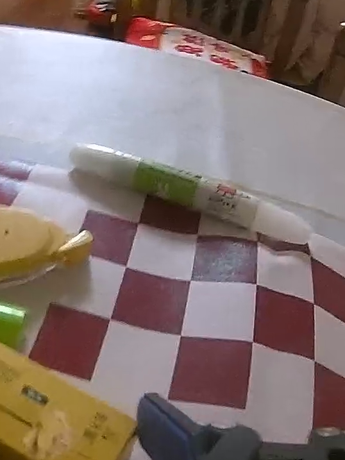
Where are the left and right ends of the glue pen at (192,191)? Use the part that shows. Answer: (70,152) and (310,236)
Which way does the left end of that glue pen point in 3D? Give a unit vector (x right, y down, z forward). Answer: [-0.93, -0.33, 0.12]
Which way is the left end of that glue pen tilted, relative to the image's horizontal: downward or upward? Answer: up
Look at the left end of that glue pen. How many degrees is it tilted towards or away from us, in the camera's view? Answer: away by 7 deg
